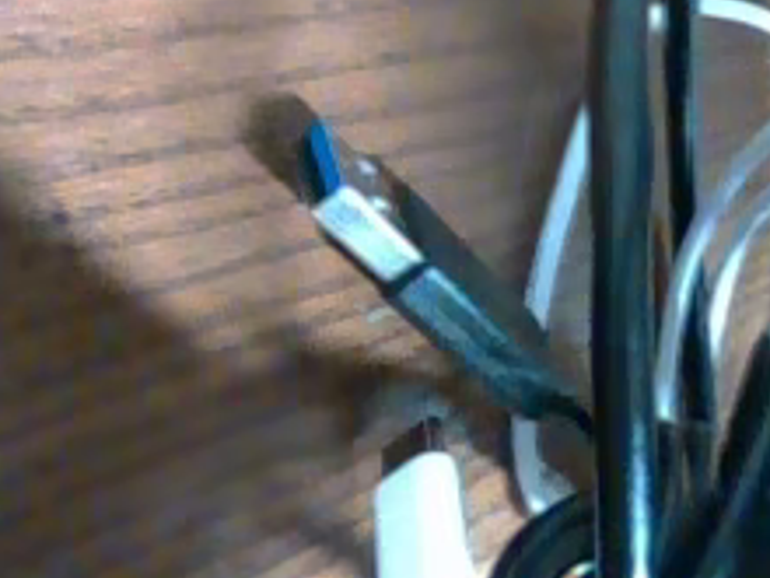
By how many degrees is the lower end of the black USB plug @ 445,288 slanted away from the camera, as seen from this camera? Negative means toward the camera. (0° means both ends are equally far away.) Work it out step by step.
Ends: lower 581,433; upper 301,136
Axis, upper to lower (right, down, forward): x=0.61, y=0.61, z=0.52
Result: 34
